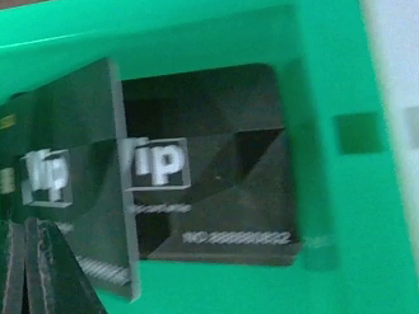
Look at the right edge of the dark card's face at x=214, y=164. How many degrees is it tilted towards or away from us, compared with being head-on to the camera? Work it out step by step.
Normal (right, down, forward): x=-0.04, y=0.08, z=-1.00
Result: towards by 2°

